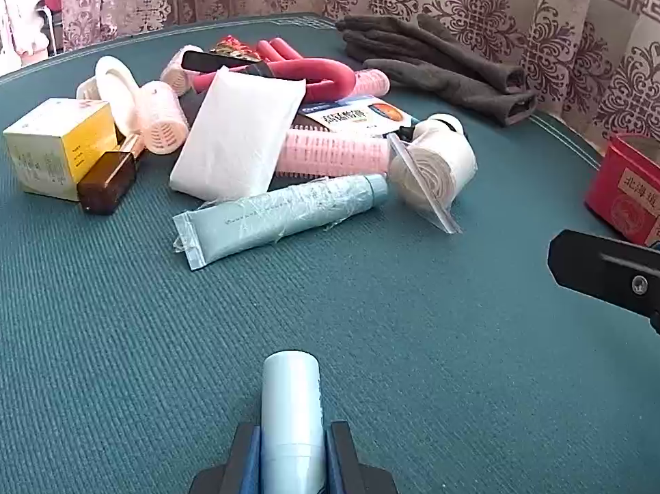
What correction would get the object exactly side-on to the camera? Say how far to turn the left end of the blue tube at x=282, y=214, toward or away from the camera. Turn it 17 deg away from the camera.
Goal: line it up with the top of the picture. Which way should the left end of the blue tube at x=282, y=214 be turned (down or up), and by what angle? Turn it 17 deg up.
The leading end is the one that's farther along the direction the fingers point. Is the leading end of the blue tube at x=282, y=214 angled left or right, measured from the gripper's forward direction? Right.
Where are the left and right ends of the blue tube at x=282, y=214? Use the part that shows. x=174, y=249 and x=392, y=183
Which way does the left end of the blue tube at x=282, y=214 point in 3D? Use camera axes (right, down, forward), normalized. [-0.89, 0.30, -0.34]
